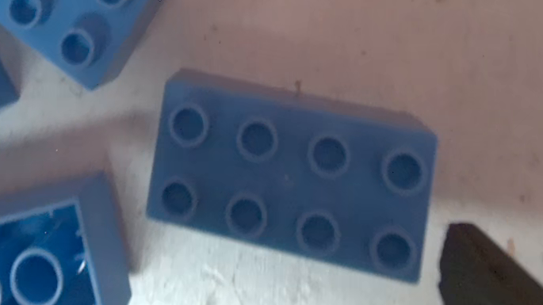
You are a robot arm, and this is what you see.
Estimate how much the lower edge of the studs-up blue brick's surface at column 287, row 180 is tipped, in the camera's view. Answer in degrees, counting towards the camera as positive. -16
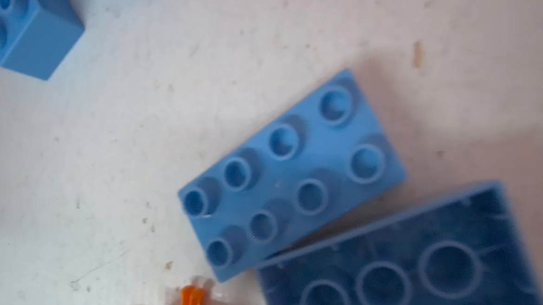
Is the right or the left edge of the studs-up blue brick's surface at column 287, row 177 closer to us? Right
